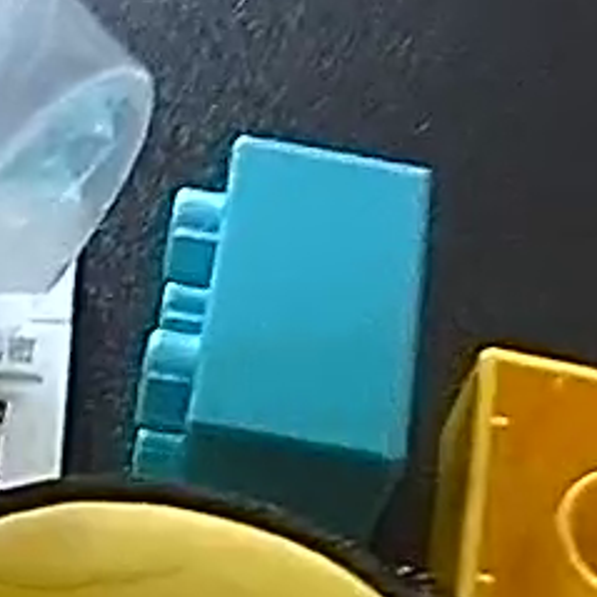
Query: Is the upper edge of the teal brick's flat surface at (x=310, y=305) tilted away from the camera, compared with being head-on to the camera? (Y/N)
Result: Y
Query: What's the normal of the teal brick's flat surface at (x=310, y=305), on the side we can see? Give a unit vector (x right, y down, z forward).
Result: x=0.11, y=-0.51, z=-0.85
